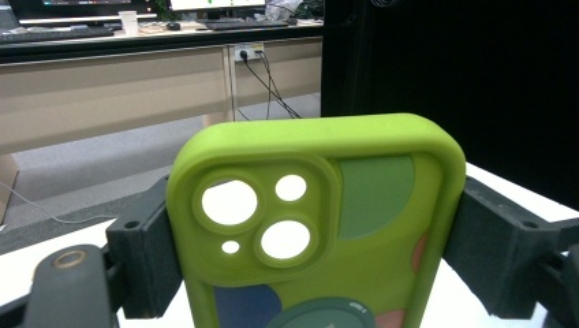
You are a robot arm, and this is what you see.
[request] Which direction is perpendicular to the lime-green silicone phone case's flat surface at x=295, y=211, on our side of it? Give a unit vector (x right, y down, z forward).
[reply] (0.13, 0.39, -0.91)
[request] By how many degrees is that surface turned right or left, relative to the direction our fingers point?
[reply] 7 degrees right
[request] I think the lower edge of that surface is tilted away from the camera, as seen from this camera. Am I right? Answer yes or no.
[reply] yes
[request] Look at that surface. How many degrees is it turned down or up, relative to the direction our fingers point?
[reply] 5 degrees down
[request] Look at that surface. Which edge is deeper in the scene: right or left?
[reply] right
